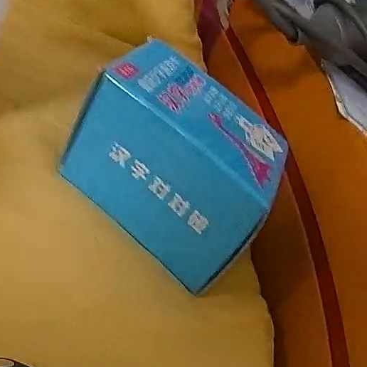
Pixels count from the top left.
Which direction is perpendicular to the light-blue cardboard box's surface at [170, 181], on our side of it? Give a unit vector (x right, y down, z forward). x=-0.25, y=0.32, z=-0.91
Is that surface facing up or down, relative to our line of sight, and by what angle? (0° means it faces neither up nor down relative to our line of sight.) 20° down
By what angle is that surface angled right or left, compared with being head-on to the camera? 17° left
